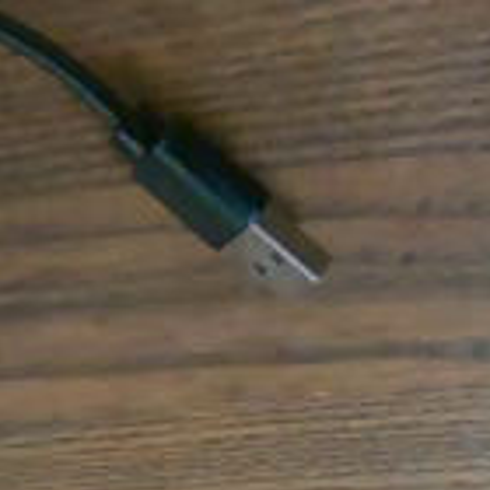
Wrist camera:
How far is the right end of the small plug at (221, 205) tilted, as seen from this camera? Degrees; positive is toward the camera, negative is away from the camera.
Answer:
-7
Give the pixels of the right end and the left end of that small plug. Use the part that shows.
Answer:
(315, 286) and (125, 122)
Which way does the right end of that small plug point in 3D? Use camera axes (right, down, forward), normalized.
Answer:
[0.76, 0.63, 0.15]
